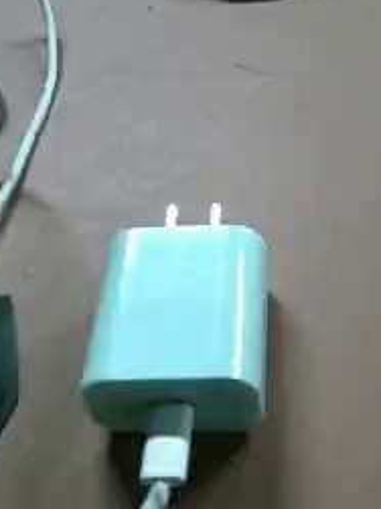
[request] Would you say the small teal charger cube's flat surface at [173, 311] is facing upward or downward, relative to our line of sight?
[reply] up
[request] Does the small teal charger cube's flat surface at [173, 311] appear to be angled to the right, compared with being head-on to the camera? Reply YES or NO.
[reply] NO
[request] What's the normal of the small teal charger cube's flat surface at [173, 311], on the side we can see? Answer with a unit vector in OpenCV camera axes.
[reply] (-0.16, -0.55, -0.82)
